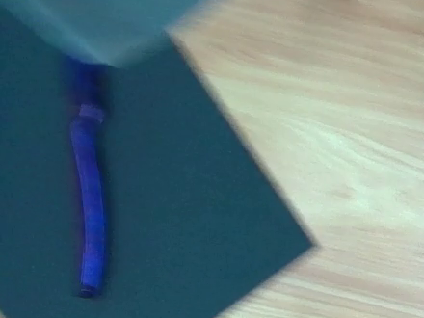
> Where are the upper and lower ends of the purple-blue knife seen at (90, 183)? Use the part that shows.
(82, 60) and (97, 297)
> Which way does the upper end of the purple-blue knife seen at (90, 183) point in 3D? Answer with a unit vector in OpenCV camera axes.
x=0.07, y=-0.99, z=-0.11
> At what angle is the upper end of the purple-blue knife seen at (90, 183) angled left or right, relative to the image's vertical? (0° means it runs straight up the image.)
left by 3 degrees
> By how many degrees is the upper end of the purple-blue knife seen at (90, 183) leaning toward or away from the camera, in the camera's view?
toward the camera by 9 degrees
